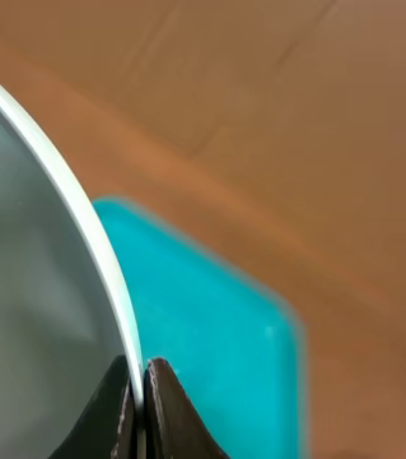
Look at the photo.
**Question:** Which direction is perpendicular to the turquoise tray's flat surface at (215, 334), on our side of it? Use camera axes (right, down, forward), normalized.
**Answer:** x=0.60, y=-0.52, z=-0.60

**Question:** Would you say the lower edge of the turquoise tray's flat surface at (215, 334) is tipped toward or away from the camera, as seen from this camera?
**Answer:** Toward

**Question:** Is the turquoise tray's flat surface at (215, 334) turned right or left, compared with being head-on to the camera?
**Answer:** Right

